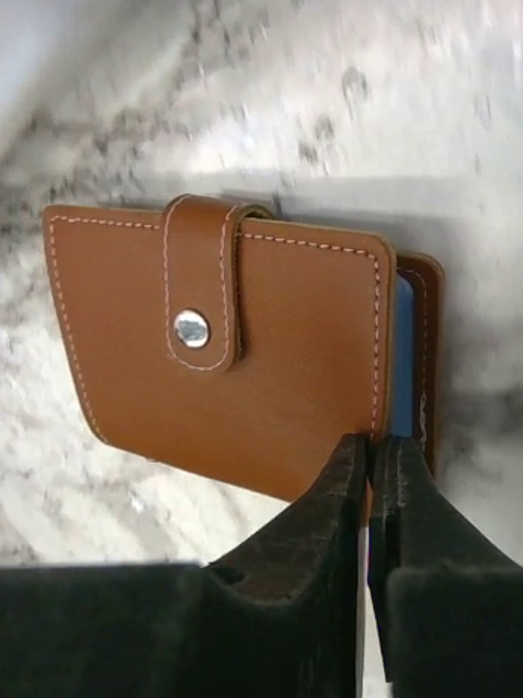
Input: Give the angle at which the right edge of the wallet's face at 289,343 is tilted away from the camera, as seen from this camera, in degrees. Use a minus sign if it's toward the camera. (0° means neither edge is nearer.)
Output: -36
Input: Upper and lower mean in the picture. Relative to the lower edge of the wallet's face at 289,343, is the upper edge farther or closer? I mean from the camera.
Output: closer
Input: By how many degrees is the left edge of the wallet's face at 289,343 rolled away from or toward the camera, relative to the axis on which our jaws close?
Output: away by 24 degrees
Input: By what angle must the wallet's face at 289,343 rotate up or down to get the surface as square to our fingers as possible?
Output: turn it down by 25 degrees
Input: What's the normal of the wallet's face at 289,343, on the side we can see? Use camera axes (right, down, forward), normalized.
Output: (-0.57, 0.37, -0.73)
